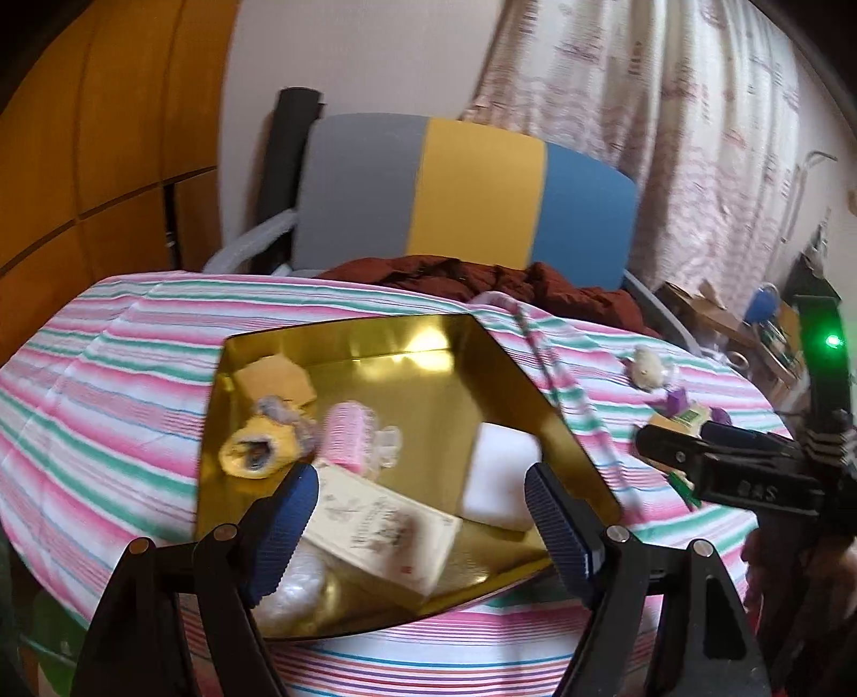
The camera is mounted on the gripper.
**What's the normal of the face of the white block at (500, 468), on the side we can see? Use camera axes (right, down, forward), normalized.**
[0.15, -0.84, -0.53]

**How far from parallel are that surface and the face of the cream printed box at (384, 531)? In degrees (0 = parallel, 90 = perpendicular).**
4°

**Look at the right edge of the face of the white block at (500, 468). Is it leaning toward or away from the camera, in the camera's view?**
Away

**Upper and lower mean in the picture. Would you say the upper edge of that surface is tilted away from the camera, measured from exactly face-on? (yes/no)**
Yes

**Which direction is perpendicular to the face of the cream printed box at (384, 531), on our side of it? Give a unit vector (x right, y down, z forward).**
[0.10, -0.82, -0.57]

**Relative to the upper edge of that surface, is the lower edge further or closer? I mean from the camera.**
Closer

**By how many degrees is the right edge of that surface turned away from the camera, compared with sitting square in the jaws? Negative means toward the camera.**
4

